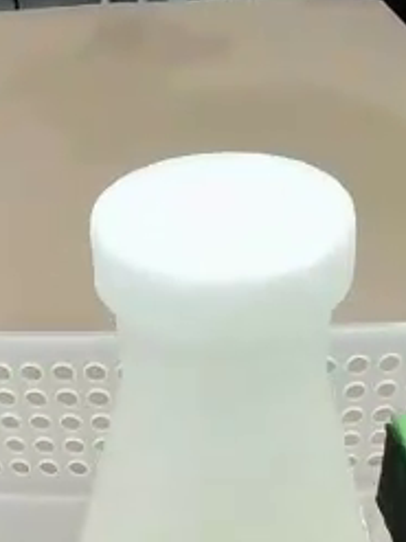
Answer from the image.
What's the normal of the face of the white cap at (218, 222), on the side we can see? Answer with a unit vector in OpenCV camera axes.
[-0.02, -0.81, -0.58]
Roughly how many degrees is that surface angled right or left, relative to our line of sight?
1 degree left
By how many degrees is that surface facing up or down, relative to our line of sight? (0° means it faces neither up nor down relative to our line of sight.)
58 degrees up
